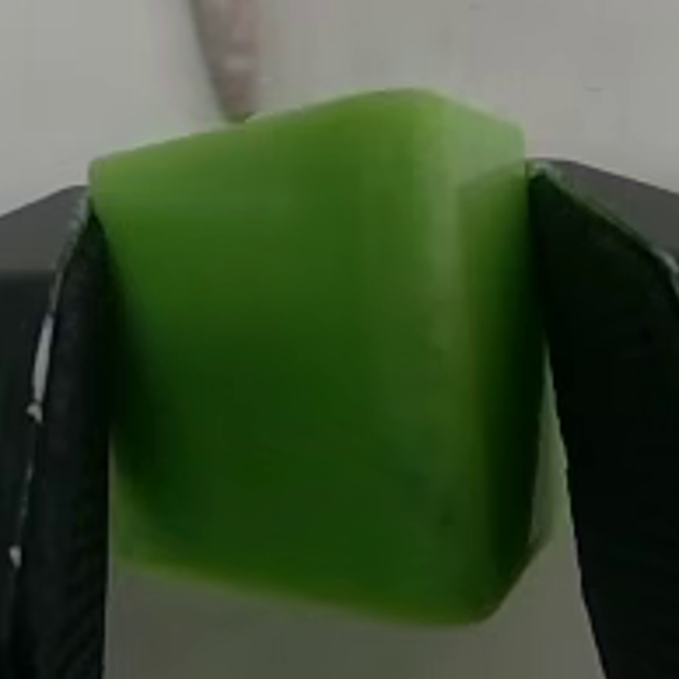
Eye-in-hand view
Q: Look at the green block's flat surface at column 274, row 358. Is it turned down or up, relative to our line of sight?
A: Down.
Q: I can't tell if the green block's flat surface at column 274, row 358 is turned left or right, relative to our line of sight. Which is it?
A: Left.
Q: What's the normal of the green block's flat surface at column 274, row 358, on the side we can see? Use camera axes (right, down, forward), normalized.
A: x=-0.53, y=0.11, z=-0.84
